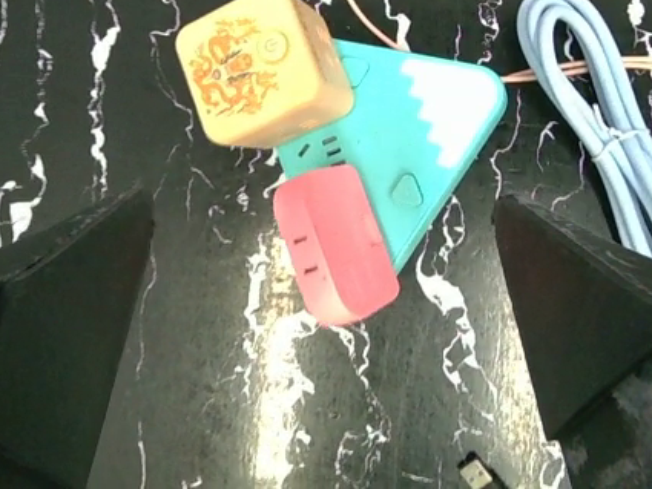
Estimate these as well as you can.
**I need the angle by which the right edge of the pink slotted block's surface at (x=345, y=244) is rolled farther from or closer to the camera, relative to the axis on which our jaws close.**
53 degrees farther from the camera.

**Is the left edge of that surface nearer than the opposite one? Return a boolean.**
True

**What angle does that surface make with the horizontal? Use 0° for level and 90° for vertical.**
64 degrees.

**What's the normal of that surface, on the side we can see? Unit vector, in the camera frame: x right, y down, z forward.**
[0.80, -0.23, -0.56]

